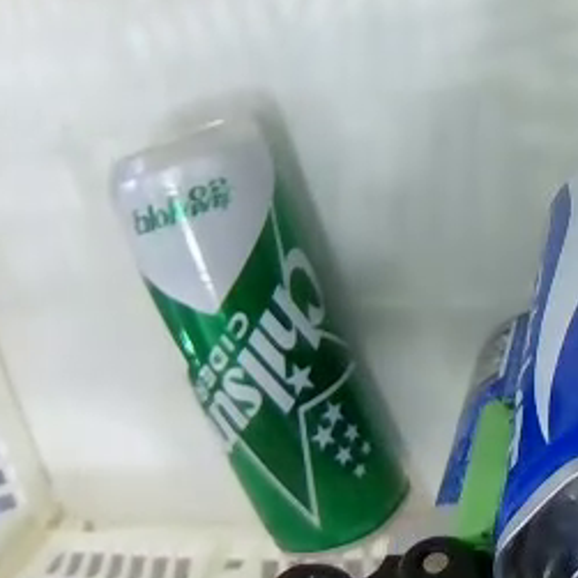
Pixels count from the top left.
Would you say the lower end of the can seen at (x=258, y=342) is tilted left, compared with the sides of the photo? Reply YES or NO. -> NO
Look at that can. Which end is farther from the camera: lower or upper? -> the lower end
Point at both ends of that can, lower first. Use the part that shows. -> (x=349, y=545) and (x=186, y=131)
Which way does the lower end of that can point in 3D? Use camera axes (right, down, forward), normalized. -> x=0.34, y=0.92, z=0.19
